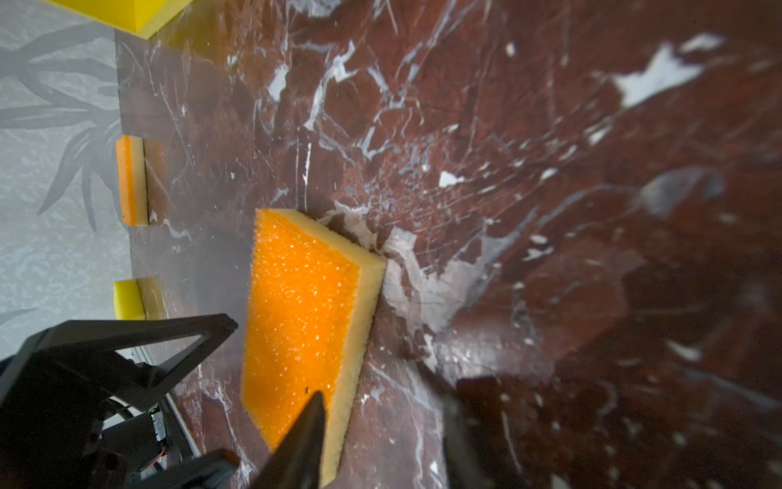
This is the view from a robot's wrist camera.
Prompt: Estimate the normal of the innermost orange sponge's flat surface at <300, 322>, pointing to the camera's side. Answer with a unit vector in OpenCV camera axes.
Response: (-0.59, 0.06, -0.81)

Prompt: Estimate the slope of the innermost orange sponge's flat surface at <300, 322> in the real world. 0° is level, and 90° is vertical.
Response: 3°

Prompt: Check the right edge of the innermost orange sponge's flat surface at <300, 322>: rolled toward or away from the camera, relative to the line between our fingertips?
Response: toward

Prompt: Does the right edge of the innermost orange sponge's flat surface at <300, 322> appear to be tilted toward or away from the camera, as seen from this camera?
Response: toward

